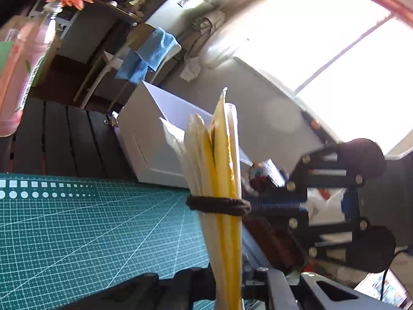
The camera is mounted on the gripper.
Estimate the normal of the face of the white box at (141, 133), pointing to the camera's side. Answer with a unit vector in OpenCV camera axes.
[-0.60, -0.22, -0.77]
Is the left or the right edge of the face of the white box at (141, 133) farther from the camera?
The left edge.
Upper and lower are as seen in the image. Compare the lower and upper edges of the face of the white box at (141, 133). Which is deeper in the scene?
The upper edge.
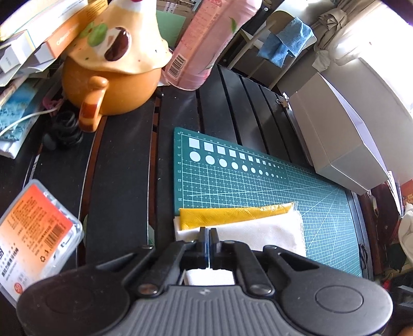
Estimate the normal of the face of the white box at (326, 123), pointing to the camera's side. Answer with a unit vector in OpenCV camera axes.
[-0.88, -0.22, -0.41]
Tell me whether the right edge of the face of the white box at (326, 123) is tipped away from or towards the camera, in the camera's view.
Towards the camera.
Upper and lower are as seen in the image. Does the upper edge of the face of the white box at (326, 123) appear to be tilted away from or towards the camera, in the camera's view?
Away from the camera.
